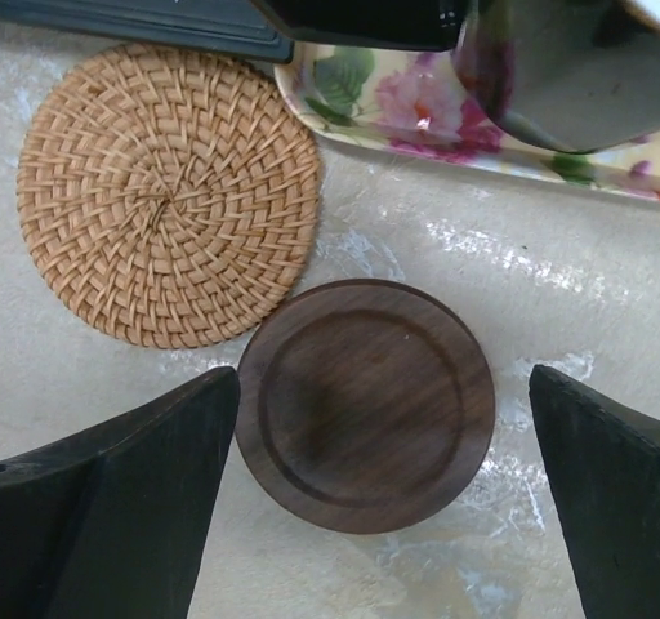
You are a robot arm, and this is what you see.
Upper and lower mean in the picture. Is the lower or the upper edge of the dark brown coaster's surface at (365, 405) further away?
the lower edge

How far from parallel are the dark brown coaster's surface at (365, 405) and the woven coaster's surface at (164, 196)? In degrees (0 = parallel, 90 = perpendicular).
2°

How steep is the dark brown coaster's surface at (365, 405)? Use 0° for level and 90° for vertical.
2°

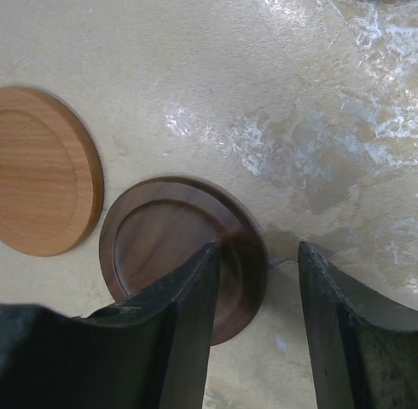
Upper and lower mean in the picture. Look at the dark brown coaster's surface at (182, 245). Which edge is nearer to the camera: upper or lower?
the upper edge

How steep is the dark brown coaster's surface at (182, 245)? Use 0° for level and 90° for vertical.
1°

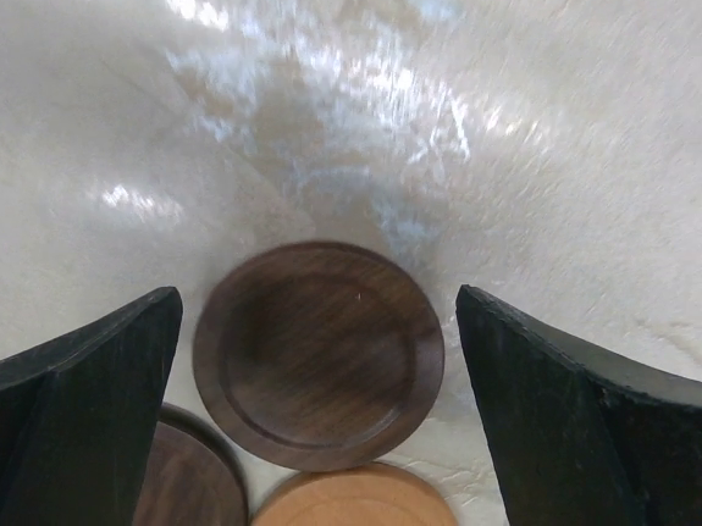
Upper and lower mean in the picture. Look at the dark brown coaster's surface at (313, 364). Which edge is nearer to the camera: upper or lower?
the upper edge

